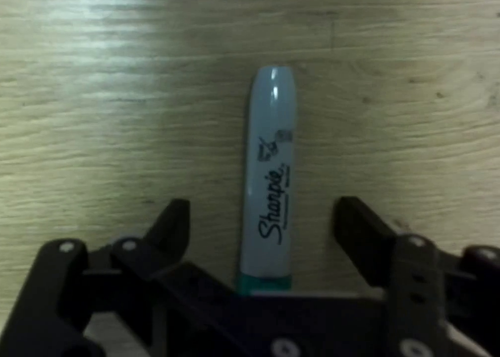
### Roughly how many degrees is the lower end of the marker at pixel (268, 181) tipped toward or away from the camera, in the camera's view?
3 degrees away

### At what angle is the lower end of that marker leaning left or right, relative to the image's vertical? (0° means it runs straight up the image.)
1 degree left

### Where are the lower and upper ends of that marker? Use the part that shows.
(267, 296) and (270, 66)

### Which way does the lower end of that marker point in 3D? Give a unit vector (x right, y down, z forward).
[-0.01, 1.00, 0.04]

